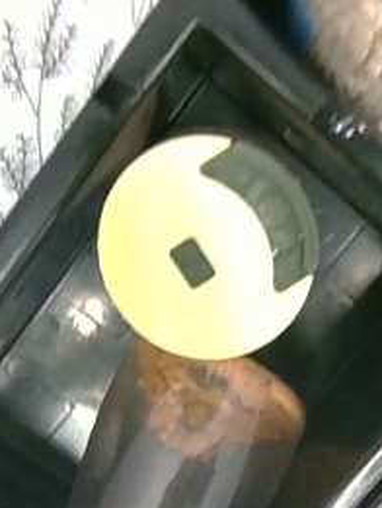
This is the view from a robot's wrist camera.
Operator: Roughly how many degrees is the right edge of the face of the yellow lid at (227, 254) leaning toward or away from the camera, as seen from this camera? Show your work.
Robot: Normal (right, down, forward): (-0.01, 0.09, -1.00)
Result: away from the camera by 2°
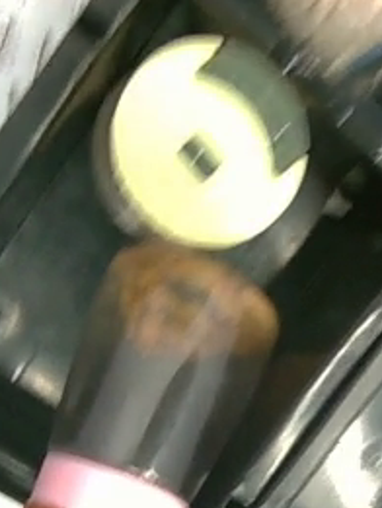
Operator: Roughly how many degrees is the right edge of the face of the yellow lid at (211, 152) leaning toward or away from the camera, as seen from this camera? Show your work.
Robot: Normal (right, down, forward): (0.05, 0.07, -1.00)
Result: away from the camera by 4°
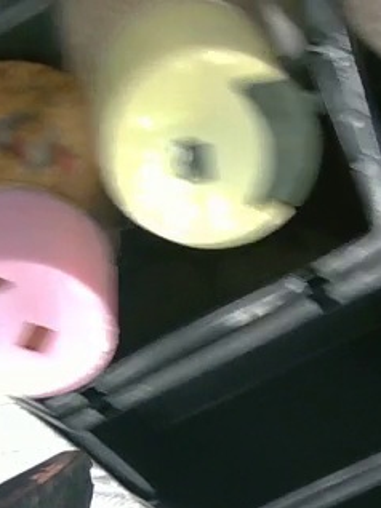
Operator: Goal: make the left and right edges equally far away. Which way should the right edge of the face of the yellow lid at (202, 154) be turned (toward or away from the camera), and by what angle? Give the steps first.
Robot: Normal (right, down, forward): (0.13, 0.54, -0.83)
Result: turn it toward the camera by 9°
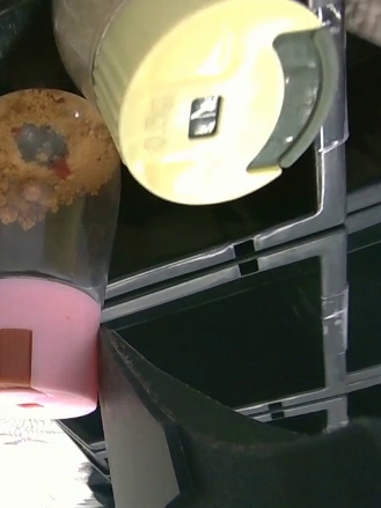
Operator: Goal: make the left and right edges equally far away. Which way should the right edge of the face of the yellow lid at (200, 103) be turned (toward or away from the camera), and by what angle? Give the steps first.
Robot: Normal (right, down, forward): (0.29, 0.59, -0.75)
Result: turn it toward the camera by 20°
